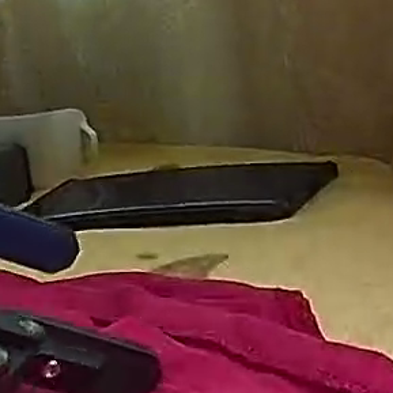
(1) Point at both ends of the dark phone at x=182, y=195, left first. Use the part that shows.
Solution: x=29, y=211 and x=337, y=191
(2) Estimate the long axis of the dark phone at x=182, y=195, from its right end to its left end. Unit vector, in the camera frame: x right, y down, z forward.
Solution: (-0.88, 0.02, 0.47)
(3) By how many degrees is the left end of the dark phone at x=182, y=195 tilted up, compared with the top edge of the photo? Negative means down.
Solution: -4
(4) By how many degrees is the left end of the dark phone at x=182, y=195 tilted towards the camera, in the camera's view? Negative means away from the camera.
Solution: -30
